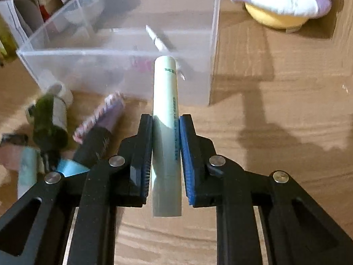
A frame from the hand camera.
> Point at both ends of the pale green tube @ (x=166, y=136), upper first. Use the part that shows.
(x=165, y=55) and (x=167, y=217)
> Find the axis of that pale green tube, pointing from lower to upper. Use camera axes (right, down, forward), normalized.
x=-0.04, y=-0.93, z=0.36
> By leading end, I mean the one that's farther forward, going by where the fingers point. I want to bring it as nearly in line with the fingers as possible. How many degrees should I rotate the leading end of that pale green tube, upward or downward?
Turn it 37 degrees down
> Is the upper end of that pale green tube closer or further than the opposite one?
Further
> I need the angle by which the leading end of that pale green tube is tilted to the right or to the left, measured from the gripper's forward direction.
0 degrees
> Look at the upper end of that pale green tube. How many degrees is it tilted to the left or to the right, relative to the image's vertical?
1 degree left
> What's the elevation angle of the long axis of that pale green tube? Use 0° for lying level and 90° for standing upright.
10 degrees
